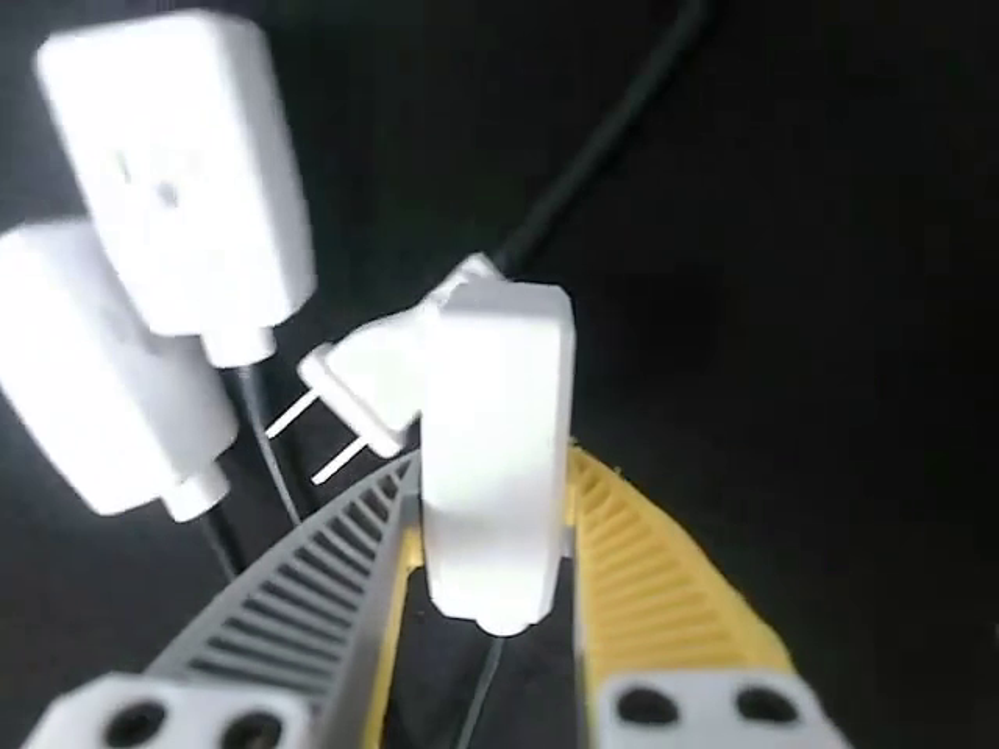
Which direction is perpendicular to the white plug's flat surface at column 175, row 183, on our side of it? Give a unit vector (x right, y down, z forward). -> [-0.04, 0.39, -0.92]
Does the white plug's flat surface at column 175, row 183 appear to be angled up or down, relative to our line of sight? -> Down
